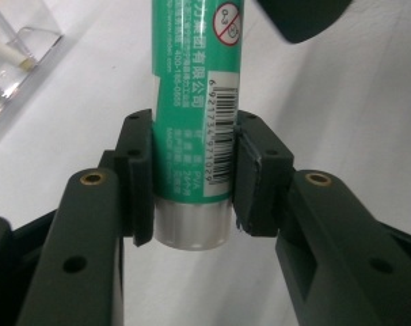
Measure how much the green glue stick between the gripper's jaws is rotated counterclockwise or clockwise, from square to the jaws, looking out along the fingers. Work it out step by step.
Ends: upper <199, 0>; lower <192, 248>
Axis, lower to upper (right, down, forward): [0.04, -0.97, -0.24]
Fingers: [-0.11, -0.30, 0.95]
Result: 0°
